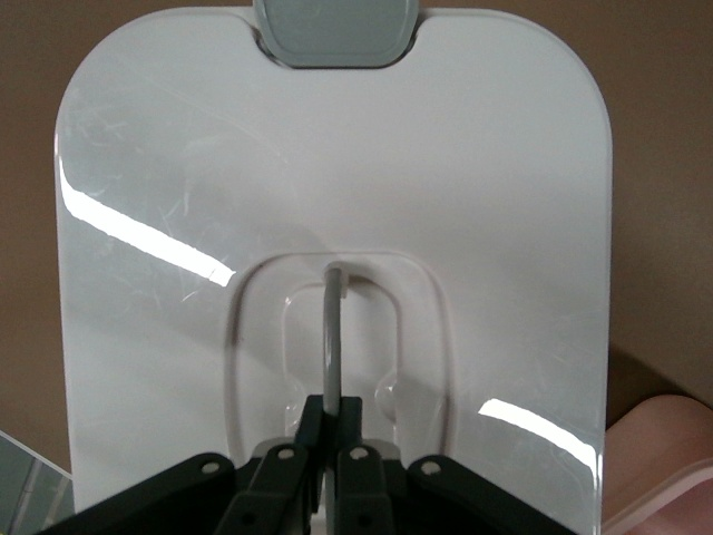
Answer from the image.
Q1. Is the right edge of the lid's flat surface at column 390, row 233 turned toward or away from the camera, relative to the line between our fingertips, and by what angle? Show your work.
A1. Normal (right, down, forward): x=-0.01, y=0.08, z=-1.00
Line between the fingertips: x=1.00, y=-0.02, z=-0.01
Result: 0°

